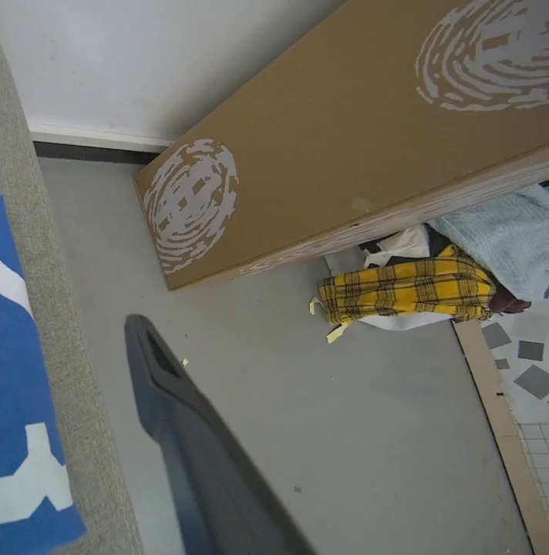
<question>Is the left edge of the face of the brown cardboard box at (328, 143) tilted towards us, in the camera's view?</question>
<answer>no</answer>
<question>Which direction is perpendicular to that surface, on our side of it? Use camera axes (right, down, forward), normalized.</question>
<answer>x=-0.44, y=0.14, z=-0.89</answer>
